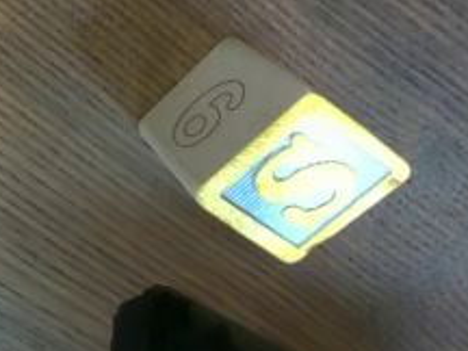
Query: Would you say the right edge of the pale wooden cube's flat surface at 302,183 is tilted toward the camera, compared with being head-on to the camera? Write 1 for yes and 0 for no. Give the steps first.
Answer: Normal (right, down, forward): [0.35, 0.52, -0.78]
Result: 0
